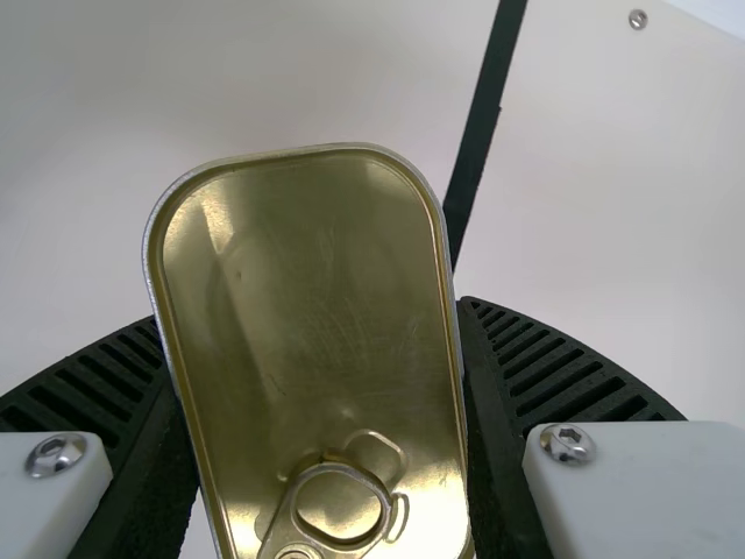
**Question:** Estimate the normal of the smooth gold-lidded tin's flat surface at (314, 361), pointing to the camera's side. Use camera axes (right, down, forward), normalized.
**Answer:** x=0.11, y=0.09, z=-0.99

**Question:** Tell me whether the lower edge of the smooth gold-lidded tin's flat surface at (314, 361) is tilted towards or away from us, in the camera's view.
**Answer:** Away from us.

